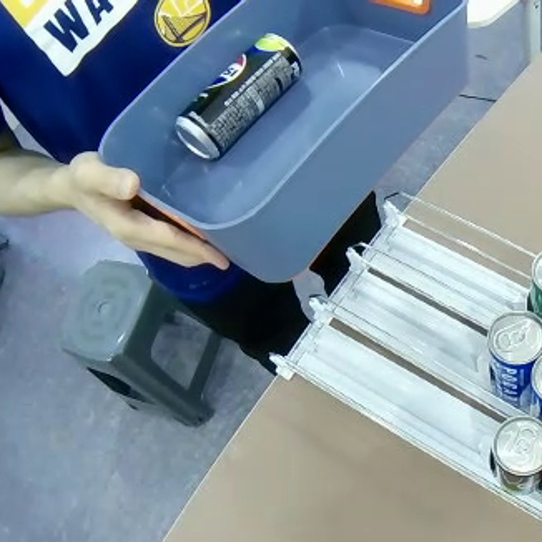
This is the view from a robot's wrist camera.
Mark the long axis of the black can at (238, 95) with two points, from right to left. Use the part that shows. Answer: (291, 45) and (187, 148)
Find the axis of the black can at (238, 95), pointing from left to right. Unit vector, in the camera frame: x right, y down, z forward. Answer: (0.62, -0.77, 0.18)
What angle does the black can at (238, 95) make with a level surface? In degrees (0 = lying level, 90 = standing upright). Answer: 0°
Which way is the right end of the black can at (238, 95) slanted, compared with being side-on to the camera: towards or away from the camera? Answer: Away from the camera
